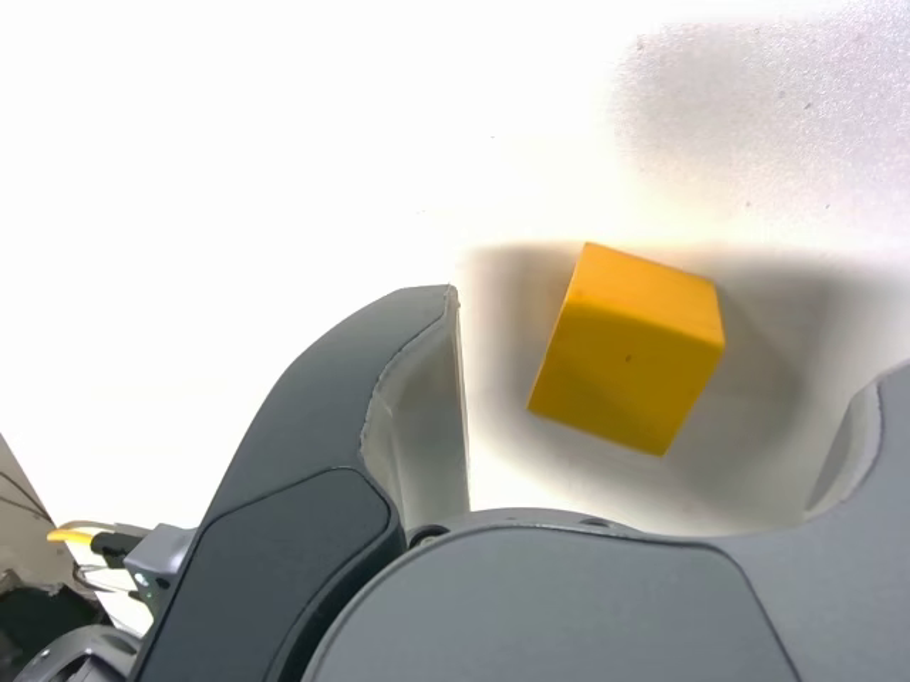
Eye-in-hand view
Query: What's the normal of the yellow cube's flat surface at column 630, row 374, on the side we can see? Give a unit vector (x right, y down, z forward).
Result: (-0.29, 0.45, -0.84)
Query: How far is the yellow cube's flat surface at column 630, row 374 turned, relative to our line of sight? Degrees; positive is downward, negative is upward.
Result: 30
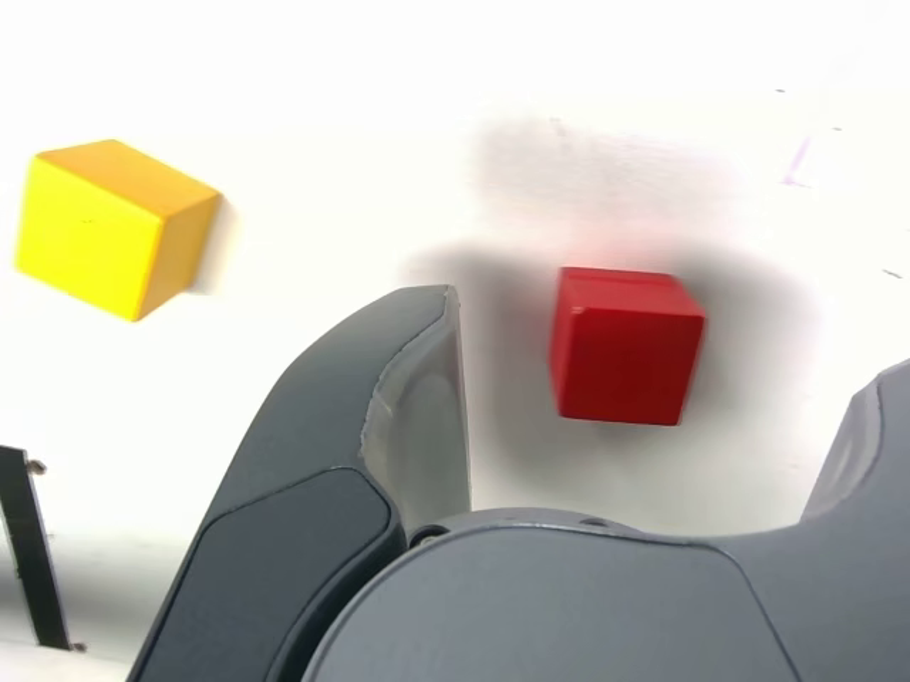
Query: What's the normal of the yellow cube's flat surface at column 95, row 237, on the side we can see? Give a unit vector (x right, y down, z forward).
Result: (-0.03, 0.42, -0.91)
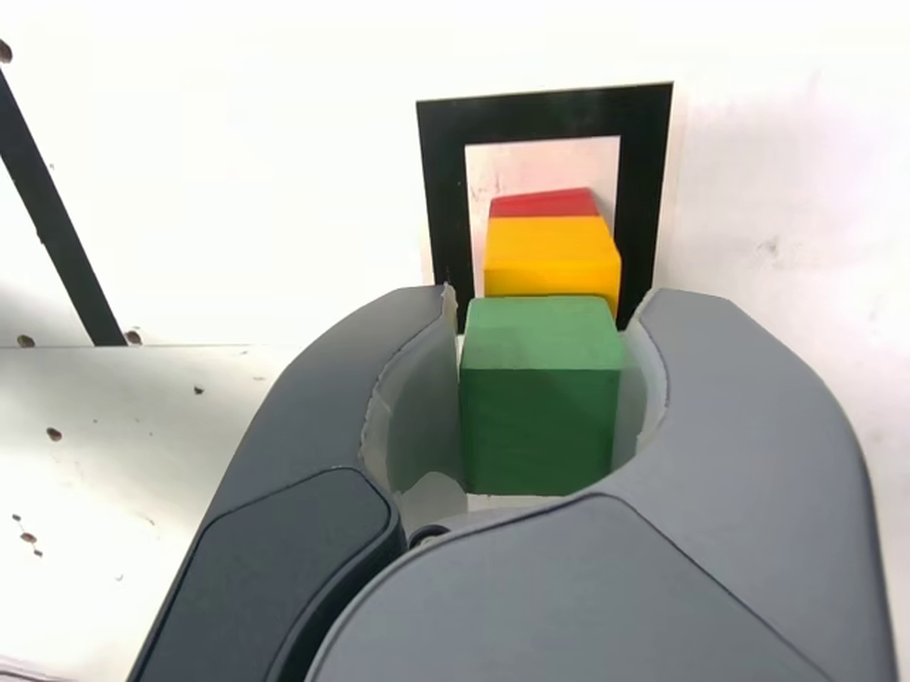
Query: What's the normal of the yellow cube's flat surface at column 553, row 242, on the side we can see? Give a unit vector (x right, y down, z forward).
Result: (-0.05, -0.86, -0.51)
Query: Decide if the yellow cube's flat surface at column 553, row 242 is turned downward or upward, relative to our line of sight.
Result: up
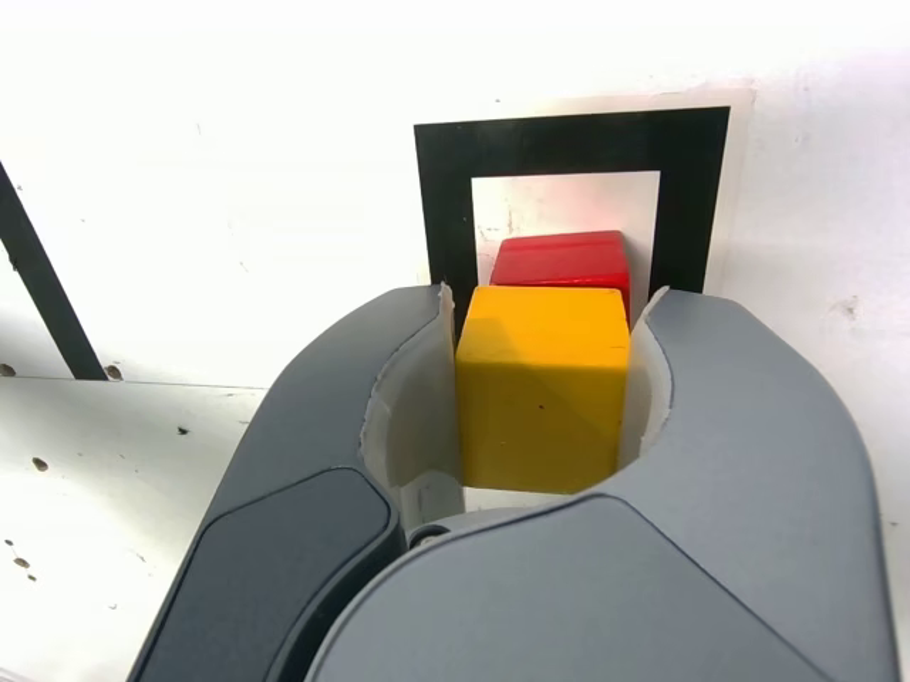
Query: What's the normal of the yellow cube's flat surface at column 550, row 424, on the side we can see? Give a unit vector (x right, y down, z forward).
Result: (-0.14, 0.43, -0.89)
